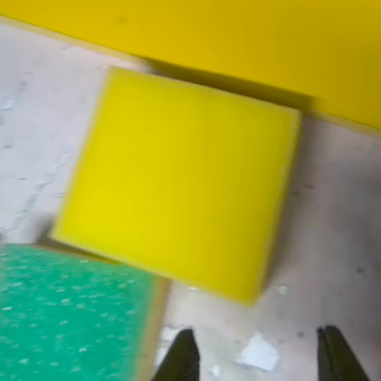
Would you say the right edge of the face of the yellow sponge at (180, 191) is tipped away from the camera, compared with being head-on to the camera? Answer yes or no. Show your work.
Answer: Normal (right, down, forward): (-0.32, -0.05, -0.94)
Result: no
